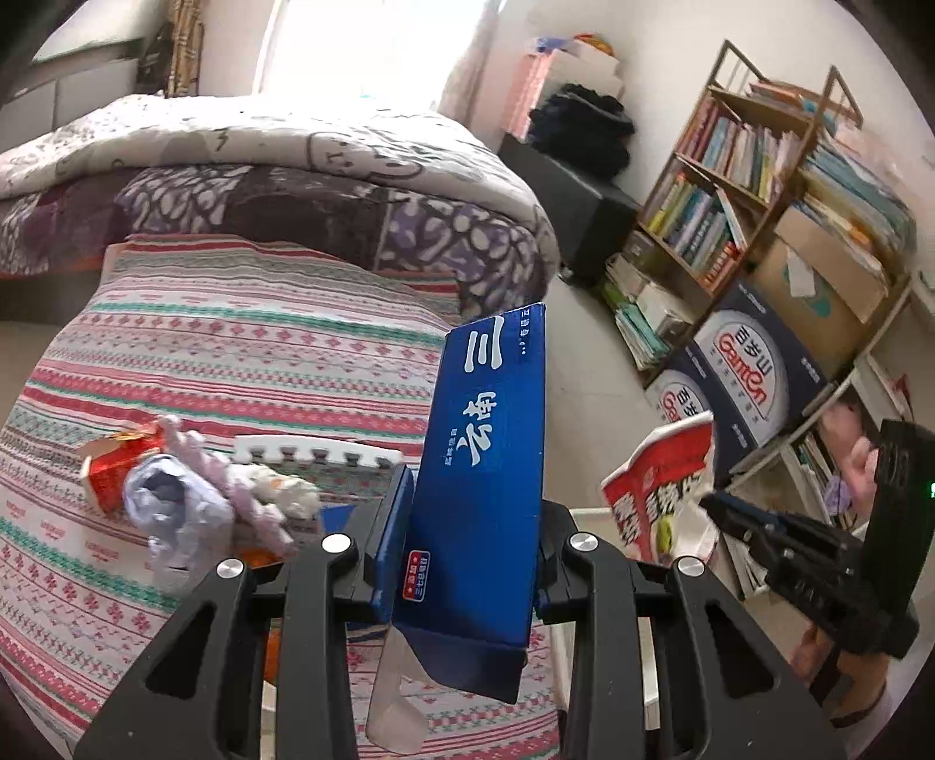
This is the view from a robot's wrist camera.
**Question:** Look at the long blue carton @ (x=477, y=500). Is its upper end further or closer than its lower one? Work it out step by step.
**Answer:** Ends: upper (x=497, y=299); lower (x=451, y=697)
Axis, lower to upper (right, down, forward): [0.11, -0.83, 0.55]
Result: further

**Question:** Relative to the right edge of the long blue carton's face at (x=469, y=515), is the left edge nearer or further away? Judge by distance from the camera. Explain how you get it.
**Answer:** Normal (right, down, forward): [-0.43, -0.53, -0.72]
Result: further away

